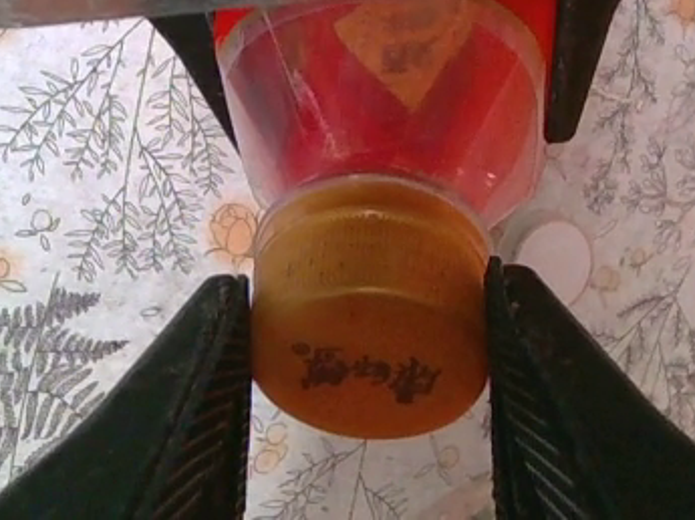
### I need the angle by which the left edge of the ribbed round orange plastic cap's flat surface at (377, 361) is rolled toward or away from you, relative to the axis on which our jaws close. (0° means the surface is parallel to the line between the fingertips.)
0°

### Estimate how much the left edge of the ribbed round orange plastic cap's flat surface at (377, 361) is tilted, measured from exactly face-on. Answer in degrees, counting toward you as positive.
2

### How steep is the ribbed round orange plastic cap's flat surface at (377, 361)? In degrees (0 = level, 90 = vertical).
29°

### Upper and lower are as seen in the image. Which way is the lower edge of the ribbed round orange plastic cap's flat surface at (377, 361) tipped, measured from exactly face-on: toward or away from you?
away

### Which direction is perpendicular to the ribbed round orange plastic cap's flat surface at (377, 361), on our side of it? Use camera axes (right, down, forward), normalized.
x=0.00, y=0.63, z=-0.78

